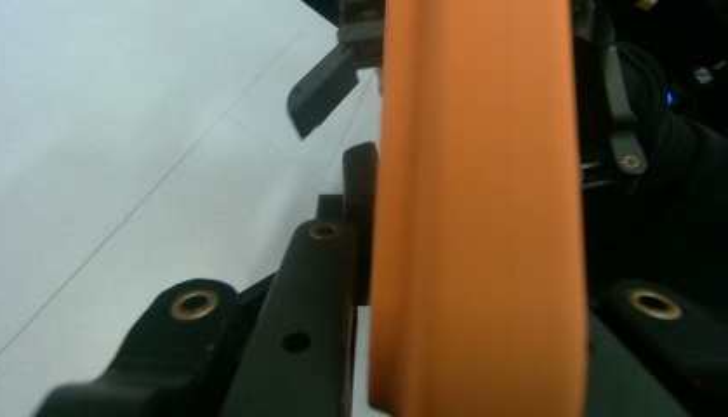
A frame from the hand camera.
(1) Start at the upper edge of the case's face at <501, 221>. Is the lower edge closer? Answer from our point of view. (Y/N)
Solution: Y
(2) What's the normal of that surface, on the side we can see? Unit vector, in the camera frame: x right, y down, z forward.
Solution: x=-0.07, y=-0.20, z=-0.98
